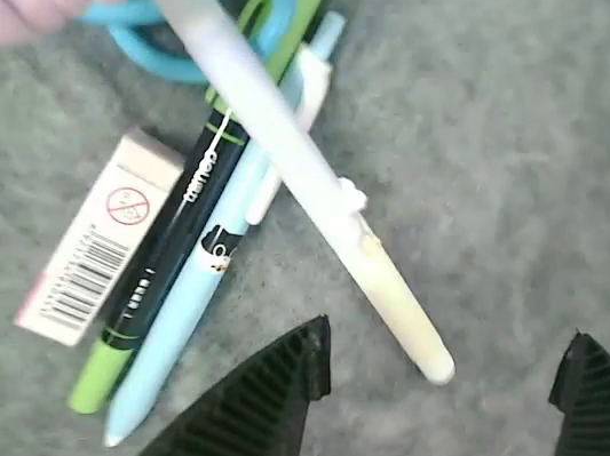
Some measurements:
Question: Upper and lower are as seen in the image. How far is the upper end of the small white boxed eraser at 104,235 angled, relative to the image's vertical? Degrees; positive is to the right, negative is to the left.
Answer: 30

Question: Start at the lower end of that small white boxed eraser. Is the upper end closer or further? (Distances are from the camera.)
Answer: closer

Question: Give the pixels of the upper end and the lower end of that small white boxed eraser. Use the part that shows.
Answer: 159,141 and 46,337

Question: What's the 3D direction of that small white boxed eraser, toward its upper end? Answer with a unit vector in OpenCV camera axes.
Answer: [0.53, -0.83, -0.18]

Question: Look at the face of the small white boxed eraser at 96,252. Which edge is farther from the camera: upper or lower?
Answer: lower

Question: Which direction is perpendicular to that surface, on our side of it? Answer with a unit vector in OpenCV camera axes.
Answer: [0.12, 0.29, -0.95]

